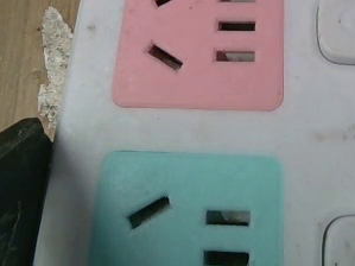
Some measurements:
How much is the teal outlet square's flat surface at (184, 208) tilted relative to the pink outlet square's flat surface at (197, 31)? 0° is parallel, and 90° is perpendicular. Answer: 0°
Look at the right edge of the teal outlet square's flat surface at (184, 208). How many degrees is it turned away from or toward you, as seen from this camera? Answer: toward me by 12°
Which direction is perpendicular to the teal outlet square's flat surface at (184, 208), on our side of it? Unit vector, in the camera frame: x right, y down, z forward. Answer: x=-0.23, y=-0.12, z=-0.97
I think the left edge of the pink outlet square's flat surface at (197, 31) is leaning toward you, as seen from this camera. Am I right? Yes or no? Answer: no
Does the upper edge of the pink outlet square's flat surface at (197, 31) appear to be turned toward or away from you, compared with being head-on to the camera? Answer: away from me
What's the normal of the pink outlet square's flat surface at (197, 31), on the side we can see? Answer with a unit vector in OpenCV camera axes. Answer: x=-0.23, y=-0.12, z=-0.97
